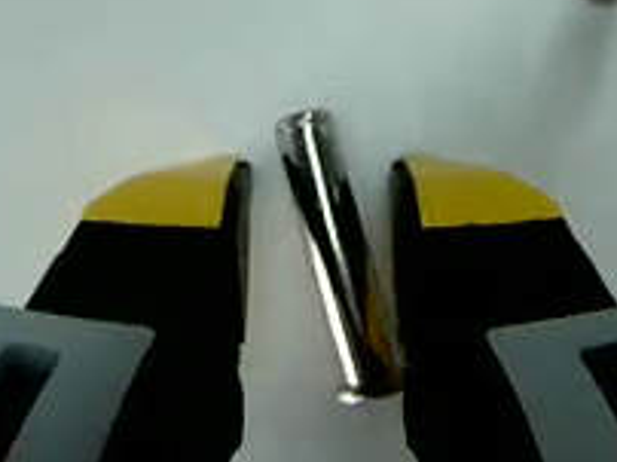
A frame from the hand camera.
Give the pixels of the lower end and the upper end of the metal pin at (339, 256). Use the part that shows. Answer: (380, 396) and (299, 111)
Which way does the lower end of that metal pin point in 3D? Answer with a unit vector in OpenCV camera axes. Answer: x=0.25, y=0.97, z=-0.04
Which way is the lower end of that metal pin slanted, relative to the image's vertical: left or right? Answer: Right
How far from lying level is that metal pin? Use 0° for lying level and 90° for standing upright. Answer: 0°
